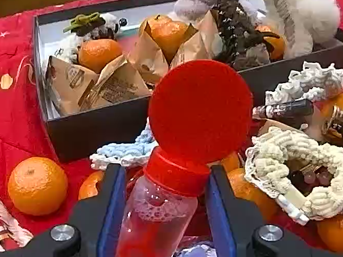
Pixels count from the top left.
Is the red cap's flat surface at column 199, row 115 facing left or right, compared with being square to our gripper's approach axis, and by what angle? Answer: 6° left.
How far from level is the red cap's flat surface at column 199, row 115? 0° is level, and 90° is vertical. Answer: 65°.
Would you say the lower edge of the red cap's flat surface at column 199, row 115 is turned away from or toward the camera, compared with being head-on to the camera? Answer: Away from the camera.
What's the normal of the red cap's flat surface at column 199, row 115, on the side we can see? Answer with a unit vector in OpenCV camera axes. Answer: x=-0.08, y=0.29, z=-0.95
